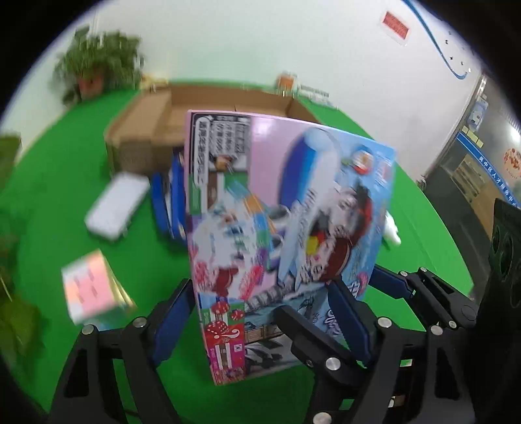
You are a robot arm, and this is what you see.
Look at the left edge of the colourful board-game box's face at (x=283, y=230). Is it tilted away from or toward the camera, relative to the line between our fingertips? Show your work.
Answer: Normal (right, down, forward): x=0.30, y=0.25, z=-0.92
Line between the fingertips: x=1.00, y=0.01, z=0.01
Result: toward
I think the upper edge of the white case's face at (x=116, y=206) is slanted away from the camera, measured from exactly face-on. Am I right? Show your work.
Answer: Normal (right, down, forward): x=0.26, y=-0.64, z=-0.73
Result: yes
